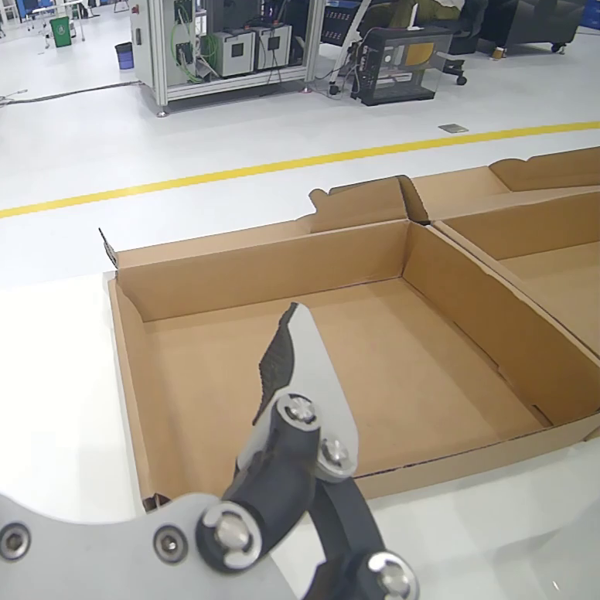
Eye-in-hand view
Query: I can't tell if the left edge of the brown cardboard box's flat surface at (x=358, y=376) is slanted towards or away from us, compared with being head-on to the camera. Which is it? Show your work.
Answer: Normal (right, down, forward): (0.16, -0.74, -0.66)
Result: Towards.
